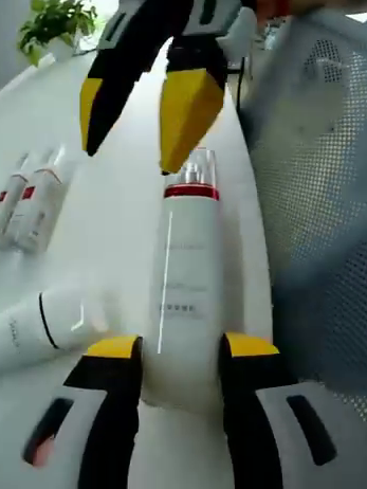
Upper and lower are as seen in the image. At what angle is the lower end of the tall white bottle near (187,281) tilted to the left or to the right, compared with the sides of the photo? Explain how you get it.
Ends: lower (180,412); upper (192,148)
Result: To the left by 3°

